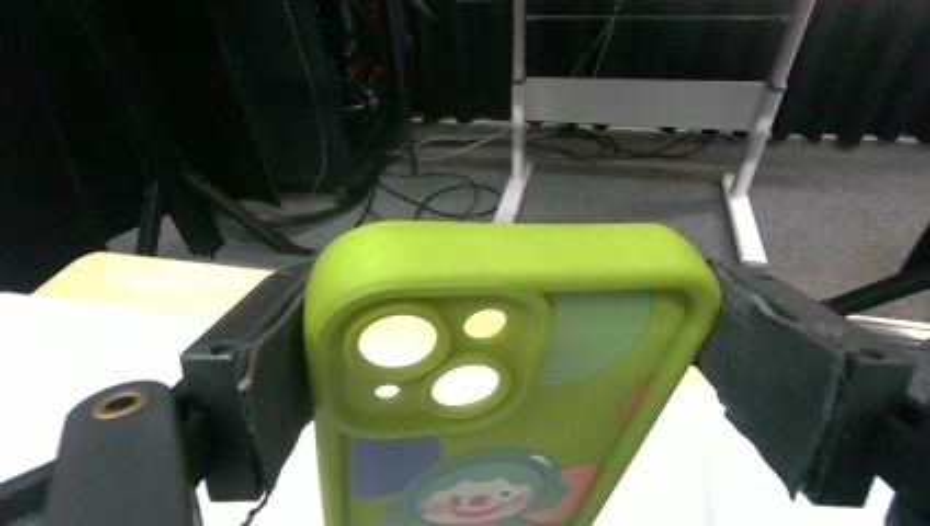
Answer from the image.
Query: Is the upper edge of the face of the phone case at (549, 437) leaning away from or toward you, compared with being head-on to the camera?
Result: toward
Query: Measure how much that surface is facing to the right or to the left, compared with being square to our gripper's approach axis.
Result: 10 degrees right
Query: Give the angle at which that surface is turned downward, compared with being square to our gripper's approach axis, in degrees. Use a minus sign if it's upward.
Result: 18
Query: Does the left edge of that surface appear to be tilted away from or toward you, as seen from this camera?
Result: toward
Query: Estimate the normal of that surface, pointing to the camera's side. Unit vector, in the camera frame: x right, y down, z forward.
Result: x=0.16, y=0.58, z=-0.80
